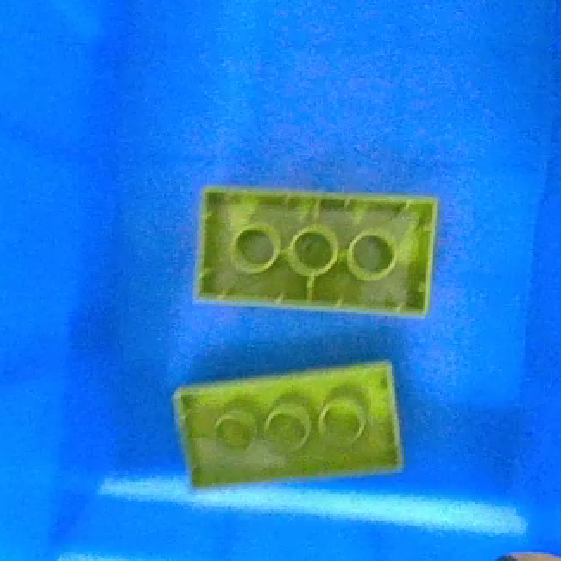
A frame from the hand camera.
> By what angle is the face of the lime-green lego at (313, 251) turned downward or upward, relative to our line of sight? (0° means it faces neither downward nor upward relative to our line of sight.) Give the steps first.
Normal (right, down, forward): [-0.04, 0.08, -1.00]
Result: 2 degrees downward
